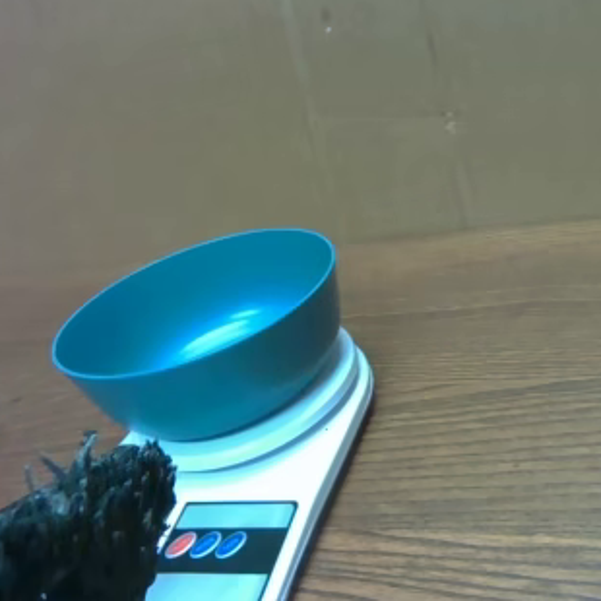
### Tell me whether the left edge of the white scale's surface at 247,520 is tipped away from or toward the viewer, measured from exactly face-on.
Away from the viewer.

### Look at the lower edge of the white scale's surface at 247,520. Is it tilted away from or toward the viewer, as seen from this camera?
Toward the viewer.

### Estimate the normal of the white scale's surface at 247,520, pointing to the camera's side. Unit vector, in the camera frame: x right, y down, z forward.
[-0.33, -0.79, -0.52]

